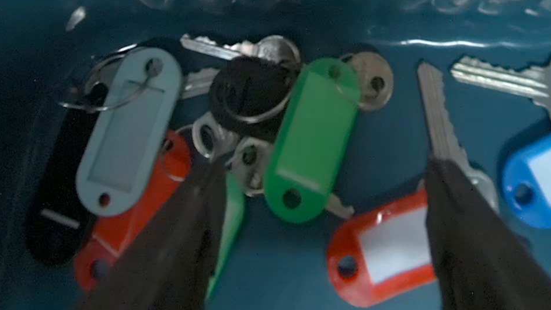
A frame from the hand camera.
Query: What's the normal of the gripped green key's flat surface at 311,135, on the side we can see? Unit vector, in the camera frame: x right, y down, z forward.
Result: [-0.05, 0.19, -0.98]
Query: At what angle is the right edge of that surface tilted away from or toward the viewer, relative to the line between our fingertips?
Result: Away from the viewer by 3°
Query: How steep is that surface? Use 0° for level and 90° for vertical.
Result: 6°
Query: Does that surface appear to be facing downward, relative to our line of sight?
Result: Yes
